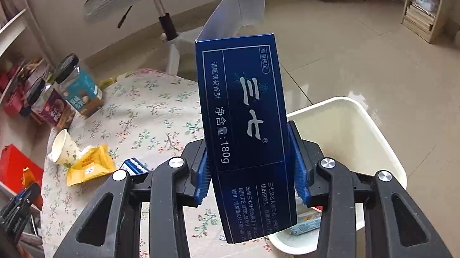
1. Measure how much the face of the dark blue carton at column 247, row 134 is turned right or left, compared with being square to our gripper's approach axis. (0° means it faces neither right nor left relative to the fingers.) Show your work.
Normal (right, down, forward): x=0.00, y=0.14, z=-0.99
Fingers: x=0.11, y=-0.49, z=0.86
Result: 7° right
